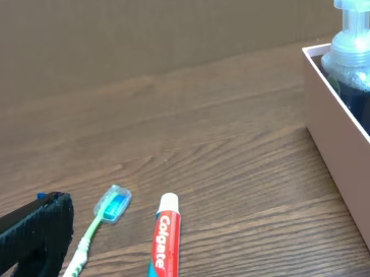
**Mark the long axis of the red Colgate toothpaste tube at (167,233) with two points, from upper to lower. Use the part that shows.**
(170,193) and (163,276)

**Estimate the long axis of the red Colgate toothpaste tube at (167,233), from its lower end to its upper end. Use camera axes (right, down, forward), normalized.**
x=0.03, y=-0.68, z=0.73

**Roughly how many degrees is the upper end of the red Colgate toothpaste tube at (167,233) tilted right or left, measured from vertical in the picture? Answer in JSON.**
{"direction": "right", "degrees": 5}

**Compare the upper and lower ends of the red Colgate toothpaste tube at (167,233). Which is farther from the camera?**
upper

